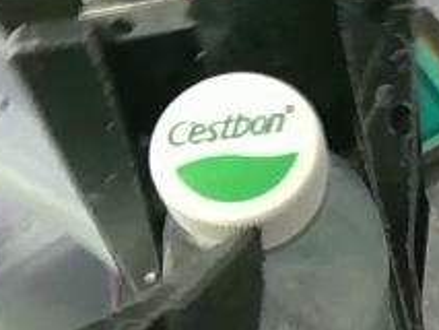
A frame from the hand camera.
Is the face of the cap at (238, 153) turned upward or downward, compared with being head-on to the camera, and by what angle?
Up by 26°.
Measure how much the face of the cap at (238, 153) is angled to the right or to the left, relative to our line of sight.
Left by 9°.
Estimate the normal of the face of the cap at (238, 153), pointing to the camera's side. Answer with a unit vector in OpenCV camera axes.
[-0.16, -0.42, -0.89]
